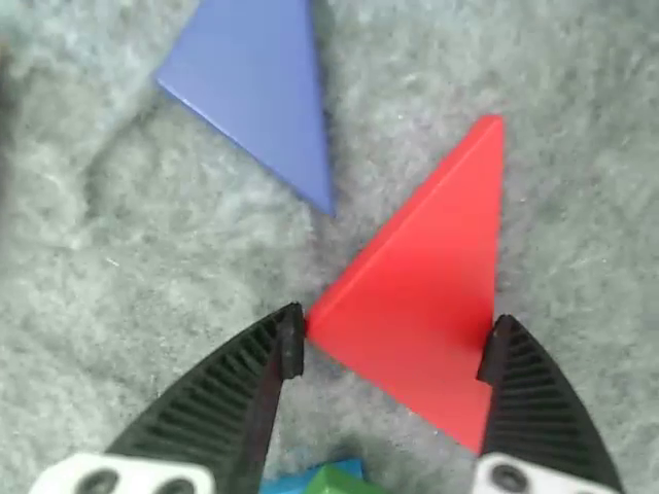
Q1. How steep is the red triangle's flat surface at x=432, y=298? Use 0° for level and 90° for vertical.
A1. 1 deg

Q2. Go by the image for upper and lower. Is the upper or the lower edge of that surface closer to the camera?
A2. The upper edge

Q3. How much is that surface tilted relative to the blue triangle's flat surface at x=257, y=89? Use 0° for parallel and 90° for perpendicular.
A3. 2 deg

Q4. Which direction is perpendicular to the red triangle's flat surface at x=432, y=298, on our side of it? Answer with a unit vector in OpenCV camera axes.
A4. (0.04, 0.30, -0.95)

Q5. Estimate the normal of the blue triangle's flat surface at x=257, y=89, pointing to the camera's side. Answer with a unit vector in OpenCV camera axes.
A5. (0.01, 0.30, -0.96)

